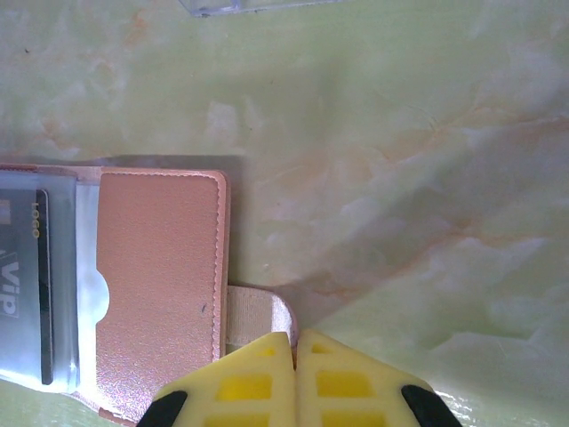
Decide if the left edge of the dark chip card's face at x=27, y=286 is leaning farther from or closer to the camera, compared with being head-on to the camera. farther
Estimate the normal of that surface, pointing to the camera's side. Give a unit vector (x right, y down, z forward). (-0.34, 0.07, -0.94)
